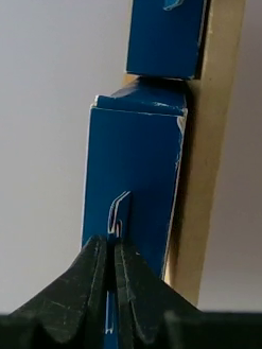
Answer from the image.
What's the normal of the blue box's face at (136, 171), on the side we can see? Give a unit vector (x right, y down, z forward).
x=-0.07, y=0.21, z=-0.98

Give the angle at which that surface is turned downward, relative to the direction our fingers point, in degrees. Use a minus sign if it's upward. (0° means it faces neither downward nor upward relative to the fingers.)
-36

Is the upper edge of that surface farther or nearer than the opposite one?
Nearer

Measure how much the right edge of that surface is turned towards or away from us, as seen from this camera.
4° towards

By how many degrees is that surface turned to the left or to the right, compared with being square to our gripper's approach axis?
9° left

